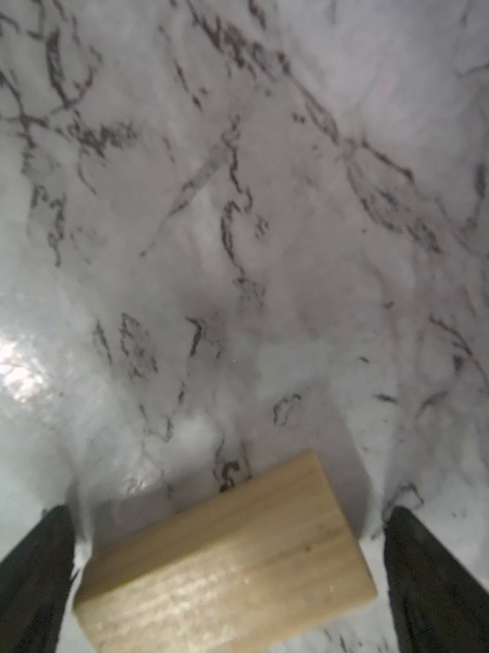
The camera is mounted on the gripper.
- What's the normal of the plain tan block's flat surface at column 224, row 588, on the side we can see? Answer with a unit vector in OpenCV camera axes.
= x=0.03, y=0.21, z=-0.98
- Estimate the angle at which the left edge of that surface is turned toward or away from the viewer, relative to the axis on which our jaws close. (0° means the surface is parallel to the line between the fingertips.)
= 2 degrees away from the viewer
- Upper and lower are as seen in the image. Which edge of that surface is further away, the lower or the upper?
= the lower edge
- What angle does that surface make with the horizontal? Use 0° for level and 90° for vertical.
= 6 degrees
